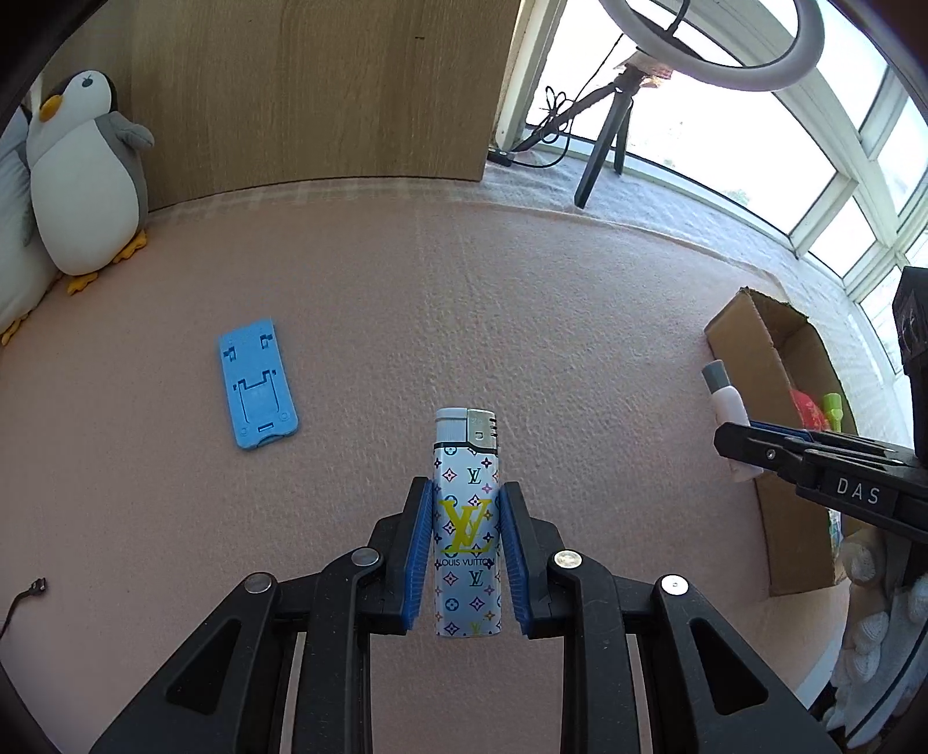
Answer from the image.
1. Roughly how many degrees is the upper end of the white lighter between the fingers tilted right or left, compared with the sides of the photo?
0°
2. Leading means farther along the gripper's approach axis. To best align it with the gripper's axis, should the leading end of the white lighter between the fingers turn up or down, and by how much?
turn it down by 52°
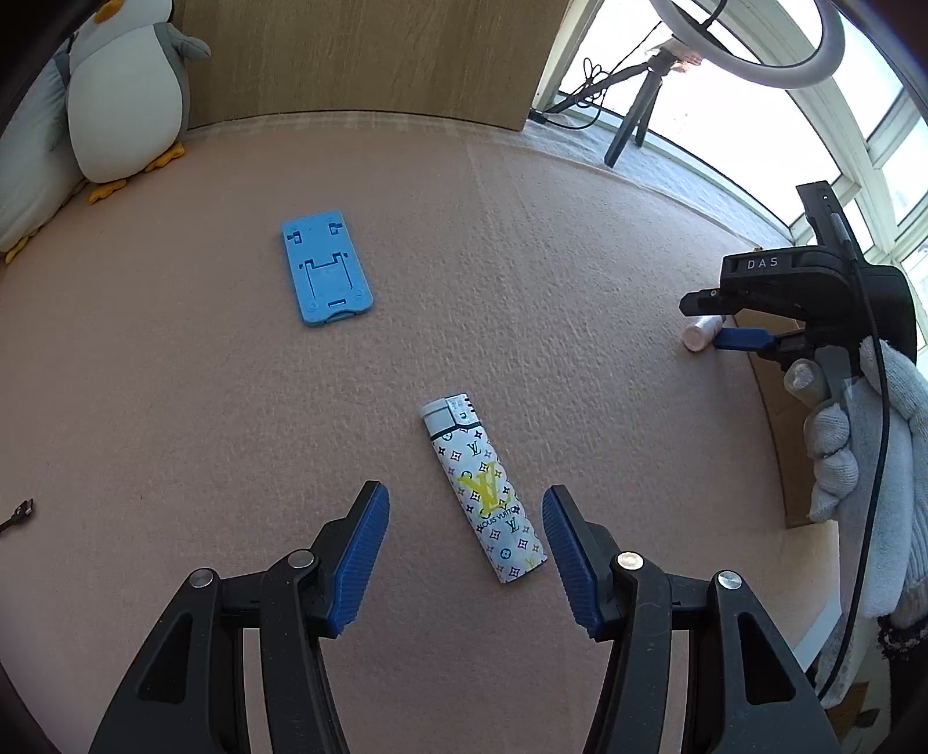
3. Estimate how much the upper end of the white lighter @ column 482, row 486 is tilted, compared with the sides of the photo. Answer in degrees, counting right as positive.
-25
